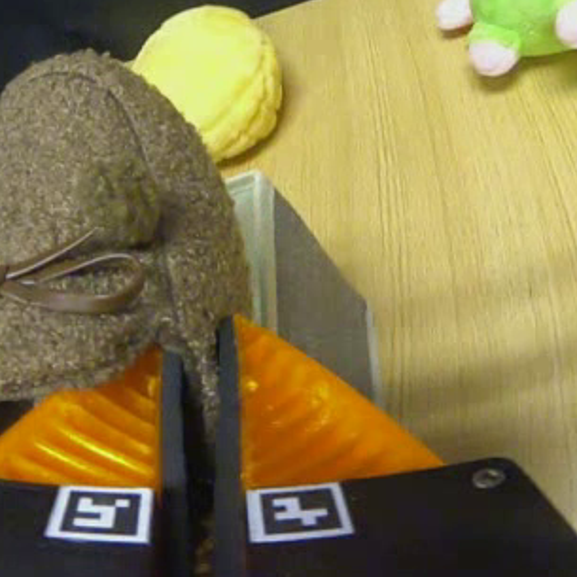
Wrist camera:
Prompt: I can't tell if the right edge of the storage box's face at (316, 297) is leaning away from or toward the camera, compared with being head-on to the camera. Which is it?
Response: away from the camera

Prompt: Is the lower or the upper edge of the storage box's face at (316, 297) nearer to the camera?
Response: the lower edge

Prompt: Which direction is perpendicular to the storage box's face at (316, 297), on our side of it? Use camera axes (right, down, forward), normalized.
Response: [0.94, -0.17, -0.30]

